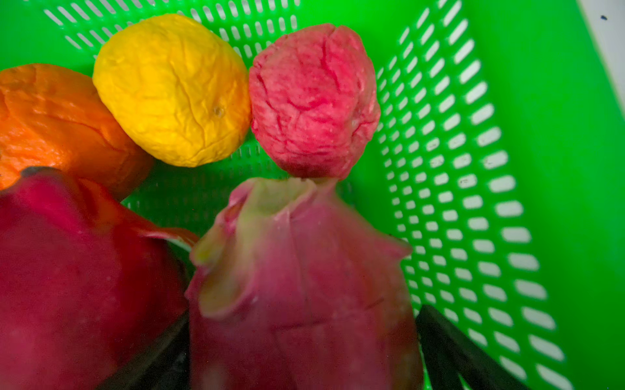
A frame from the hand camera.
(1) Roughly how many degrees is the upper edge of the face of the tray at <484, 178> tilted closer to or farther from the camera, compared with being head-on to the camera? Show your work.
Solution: Normal (right, down, forward): [-0.97, 0.13, -0.20]
Result: 8 deg closer to the camera
